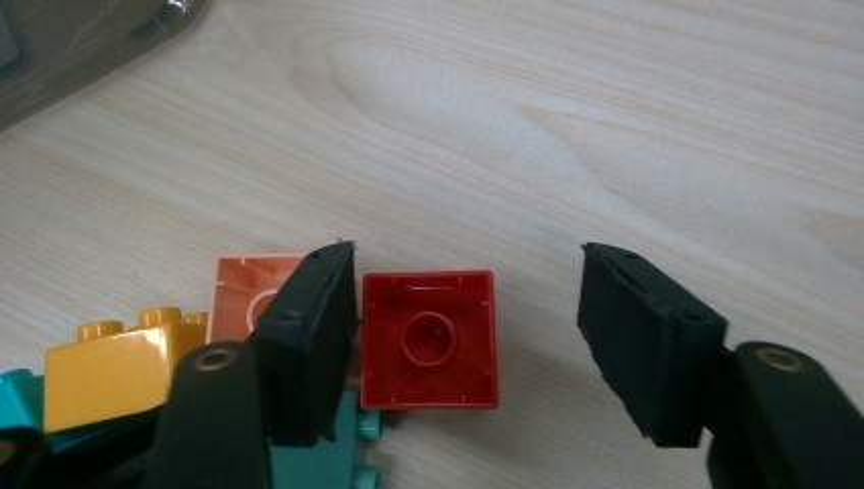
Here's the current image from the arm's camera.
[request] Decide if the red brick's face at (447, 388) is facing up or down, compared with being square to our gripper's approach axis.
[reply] up
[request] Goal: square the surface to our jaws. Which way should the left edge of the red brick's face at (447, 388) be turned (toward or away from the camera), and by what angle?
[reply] turn it 5° toward the camera
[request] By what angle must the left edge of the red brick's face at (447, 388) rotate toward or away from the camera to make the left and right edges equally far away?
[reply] turn it 3° toward the camera
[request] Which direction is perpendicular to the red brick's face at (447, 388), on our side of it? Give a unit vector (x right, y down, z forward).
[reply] x=-0.08, y=-0.24, z=-0.97
